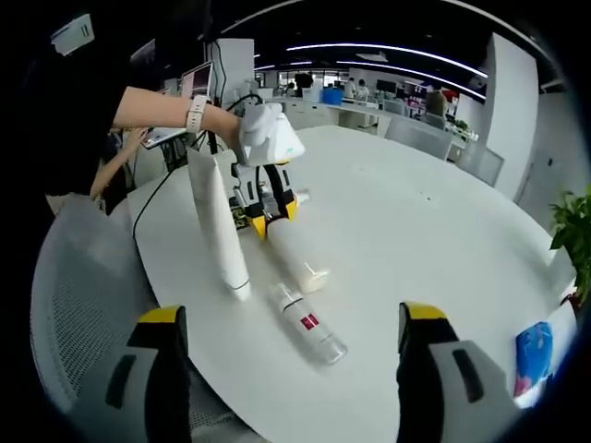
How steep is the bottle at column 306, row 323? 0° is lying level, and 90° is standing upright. 1 degree
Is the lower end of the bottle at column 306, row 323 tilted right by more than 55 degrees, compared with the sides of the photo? no
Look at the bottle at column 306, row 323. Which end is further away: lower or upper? upper
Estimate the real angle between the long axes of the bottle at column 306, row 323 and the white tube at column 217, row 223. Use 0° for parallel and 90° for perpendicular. 86 degrees
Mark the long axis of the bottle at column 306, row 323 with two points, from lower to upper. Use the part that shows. column 337, row 360 and column 277, row 284
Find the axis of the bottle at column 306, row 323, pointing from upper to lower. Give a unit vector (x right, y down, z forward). x=0.55, y=0.53, z=-0.65
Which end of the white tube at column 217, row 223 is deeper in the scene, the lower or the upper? lower
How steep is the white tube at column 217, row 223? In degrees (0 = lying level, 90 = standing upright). 85 degrees
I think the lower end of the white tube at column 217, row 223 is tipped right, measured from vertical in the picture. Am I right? yes
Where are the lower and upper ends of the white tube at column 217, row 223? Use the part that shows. column 246, row 298 and column 197, row 147
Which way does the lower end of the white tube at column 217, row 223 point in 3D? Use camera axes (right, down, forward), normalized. x=0.04, y=0.81, z=0.58
